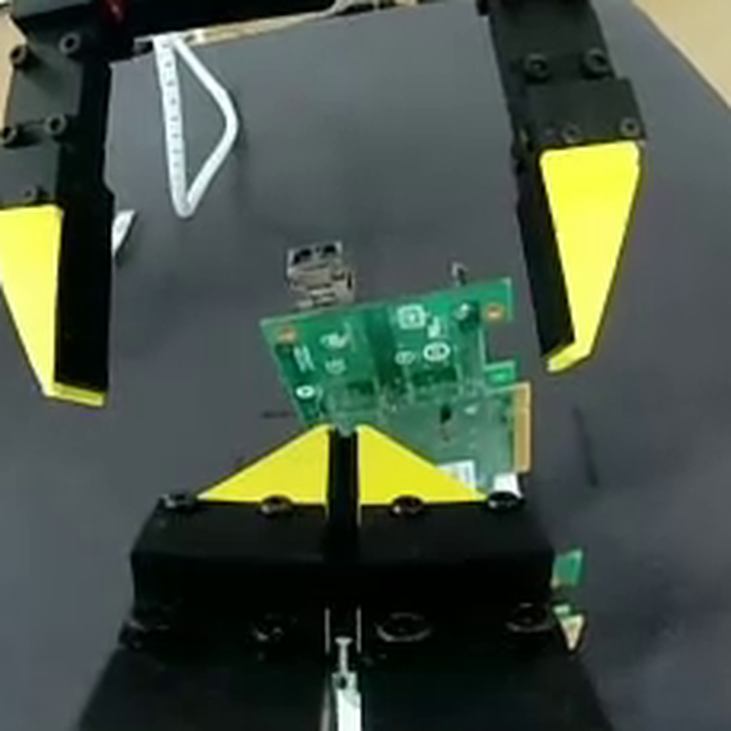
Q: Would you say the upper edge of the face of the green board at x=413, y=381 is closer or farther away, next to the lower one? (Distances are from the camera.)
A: Closer
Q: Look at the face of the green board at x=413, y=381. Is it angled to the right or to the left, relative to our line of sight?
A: To the right
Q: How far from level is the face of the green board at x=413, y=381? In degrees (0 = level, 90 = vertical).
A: 86°
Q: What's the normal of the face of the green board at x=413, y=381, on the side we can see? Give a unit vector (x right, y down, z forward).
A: x=0.09, y=0.72, z=-0.69
